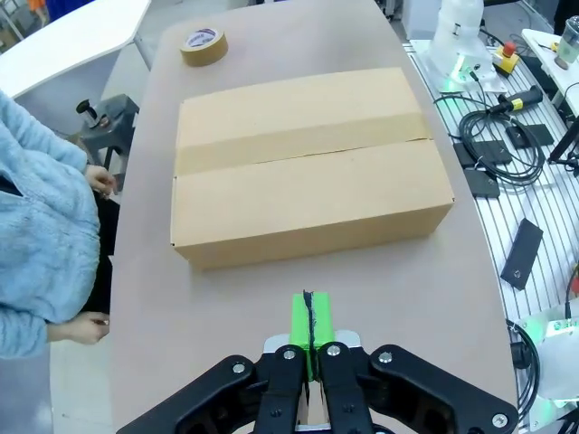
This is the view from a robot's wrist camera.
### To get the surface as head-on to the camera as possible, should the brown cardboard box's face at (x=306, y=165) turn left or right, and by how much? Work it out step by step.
Normal (right, down, forward): [-0.10, -0.41, -0.91]
Result: turn it right by 4°

